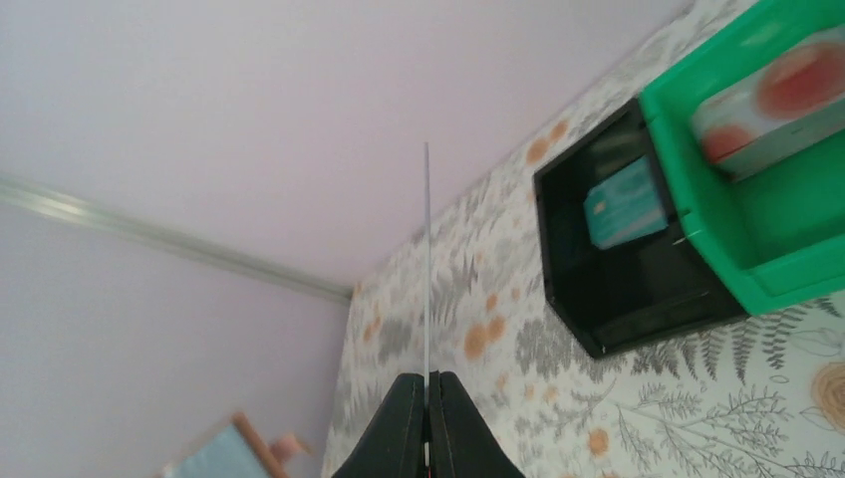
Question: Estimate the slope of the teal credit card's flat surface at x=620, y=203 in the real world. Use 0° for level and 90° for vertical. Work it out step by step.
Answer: Normal (right, down, forward): (-0.85, -0.28, -0.44)
Up: (-0.84, -0.34, -0.42)
Result: 3°.

